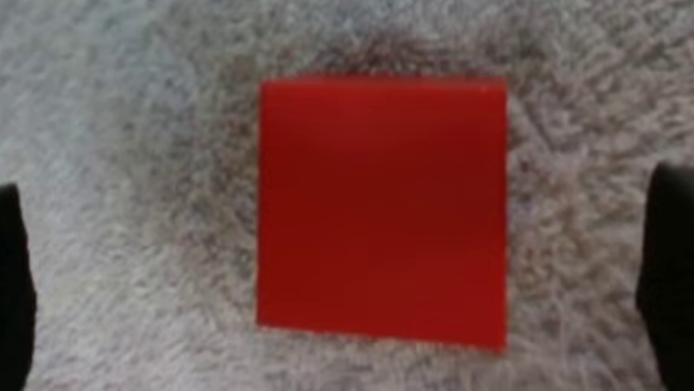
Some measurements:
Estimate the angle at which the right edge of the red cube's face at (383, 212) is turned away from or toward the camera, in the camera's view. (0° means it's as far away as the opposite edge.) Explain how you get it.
Normal (right, down, forward): x=-0.17, y=0.13, z=-0.98
Result: Toward by 7 degrees
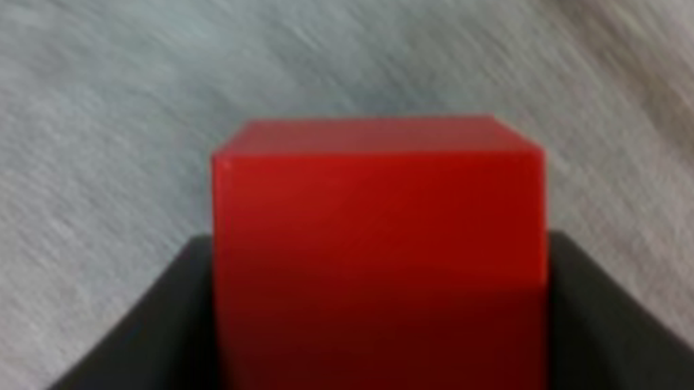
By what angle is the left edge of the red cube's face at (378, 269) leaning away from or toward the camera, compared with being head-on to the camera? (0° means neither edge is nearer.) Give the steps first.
Normal (right, down, forward): x=0.05, y=0.13, z=-0.99
Result: Toward by 5 degrees
